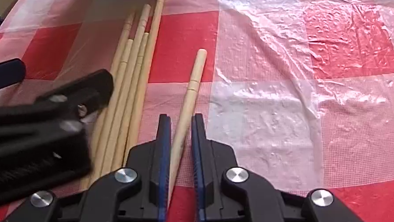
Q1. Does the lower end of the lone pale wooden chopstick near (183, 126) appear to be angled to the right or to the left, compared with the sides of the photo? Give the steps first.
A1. Ends: lower (165, 203); upper (201, 48)
Result: To the left.

